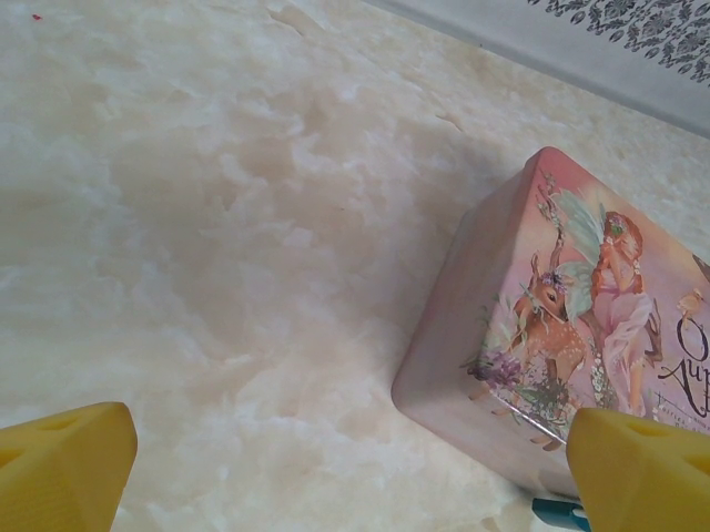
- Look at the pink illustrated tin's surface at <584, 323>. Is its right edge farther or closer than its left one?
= Farther
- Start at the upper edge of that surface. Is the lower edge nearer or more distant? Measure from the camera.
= Nearer
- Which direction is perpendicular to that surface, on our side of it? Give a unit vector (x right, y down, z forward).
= [0.40, -0.37, -0.84]
